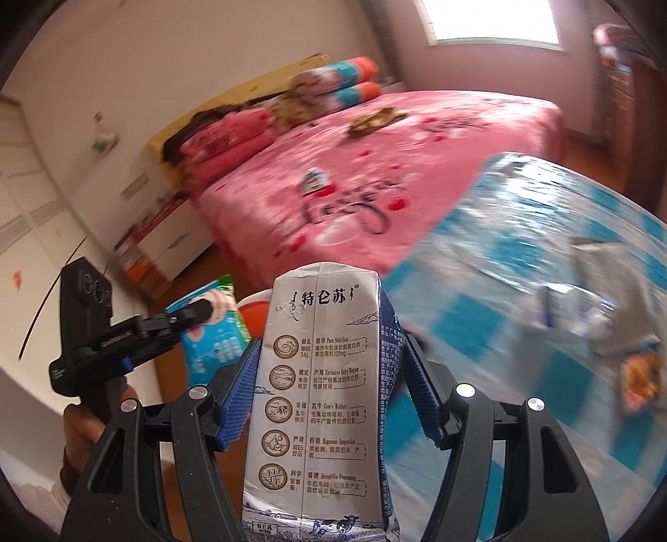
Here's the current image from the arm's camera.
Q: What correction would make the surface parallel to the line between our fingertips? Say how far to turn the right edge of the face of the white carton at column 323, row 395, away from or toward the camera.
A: turn it 12 degrees away from the camera
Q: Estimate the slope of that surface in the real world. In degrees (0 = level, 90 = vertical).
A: 6 degrees
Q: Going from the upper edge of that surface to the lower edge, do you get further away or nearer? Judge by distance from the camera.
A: nearer
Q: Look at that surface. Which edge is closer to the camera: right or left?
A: the right edge
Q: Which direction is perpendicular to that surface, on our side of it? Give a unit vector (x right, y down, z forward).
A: [-0.21, -0.65, -0.73]
